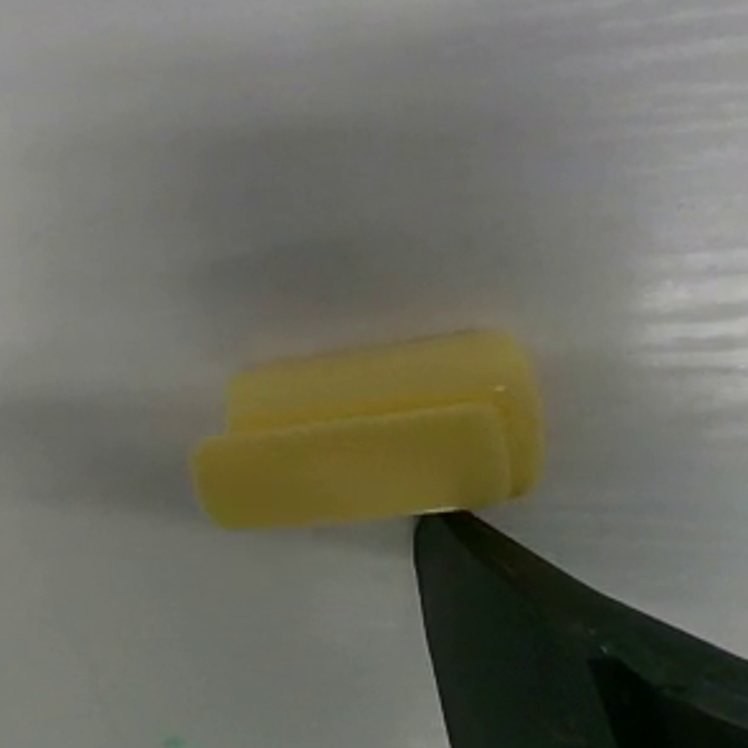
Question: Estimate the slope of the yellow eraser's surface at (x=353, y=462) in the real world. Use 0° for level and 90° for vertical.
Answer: 2 degrees

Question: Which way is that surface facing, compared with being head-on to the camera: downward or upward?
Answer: downward

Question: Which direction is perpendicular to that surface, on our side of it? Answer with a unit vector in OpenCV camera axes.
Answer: [-0.05, 0.39, -0.92]

